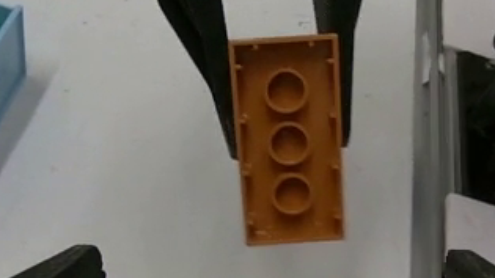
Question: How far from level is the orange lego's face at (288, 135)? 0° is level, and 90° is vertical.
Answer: 50°

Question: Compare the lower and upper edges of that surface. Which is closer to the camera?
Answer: the upper edge

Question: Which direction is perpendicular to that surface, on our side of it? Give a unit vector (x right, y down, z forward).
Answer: (-0.03, 0.19, -0.98)

